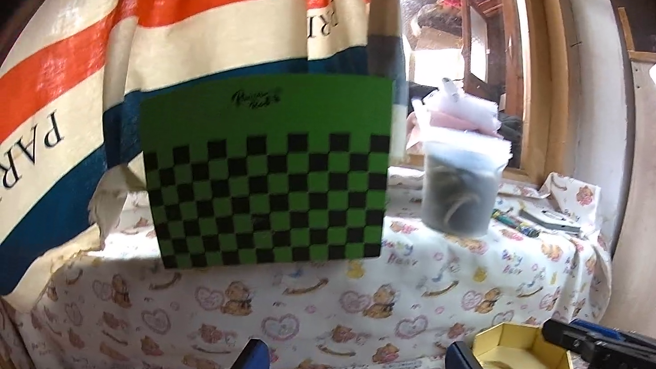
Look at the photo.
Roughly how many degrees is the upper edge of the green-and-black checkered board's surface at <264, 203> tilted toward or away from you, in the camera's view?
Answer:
toward by 17 deg
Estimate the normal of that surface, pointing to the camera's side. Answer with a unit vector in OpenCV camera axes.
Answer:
x=0.09, y=0.23, z=-0.97
